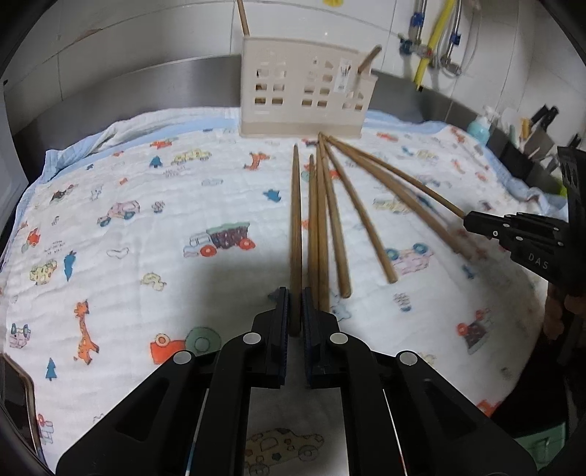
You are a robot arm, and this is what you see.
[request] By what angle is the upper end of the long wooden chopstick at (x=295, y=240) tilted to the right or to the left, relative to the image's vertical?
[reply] 0 deg
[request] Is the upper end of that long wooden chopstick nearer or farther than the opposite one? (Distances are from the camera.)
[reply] Farther
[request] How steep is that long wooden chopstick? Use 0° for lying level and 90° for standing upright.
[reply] 2 deg
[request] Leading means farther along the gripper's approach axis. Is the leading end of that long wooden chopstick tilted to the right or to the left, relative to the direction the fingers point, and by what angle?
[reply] 0 deg
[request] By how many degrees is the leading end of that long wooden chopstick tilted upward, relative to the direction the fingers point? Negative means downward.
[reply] 32
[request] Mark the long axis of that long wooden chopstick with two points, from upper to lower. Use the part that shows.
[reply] (x=295, y=144) and (x=295, y=335)
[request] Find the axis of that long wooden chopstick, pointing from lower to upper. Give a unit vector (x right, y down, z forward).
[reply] (0.01, -0.74, 0.67)
